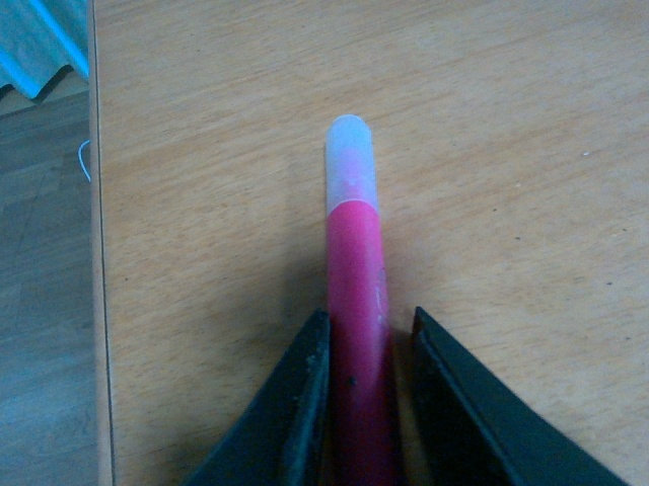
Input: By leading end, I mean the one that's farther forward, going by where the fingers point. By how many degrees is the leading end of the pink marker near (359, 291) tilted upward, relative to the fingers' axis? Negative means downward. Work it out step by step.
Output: Ends: upper (348, 114); lower (370, 485)
Axis, lower to upper (right, down, forward): (-0.01, -0.86, 0.51)
Fingers: (0.00, -0.49, 0.87)
Result: 30
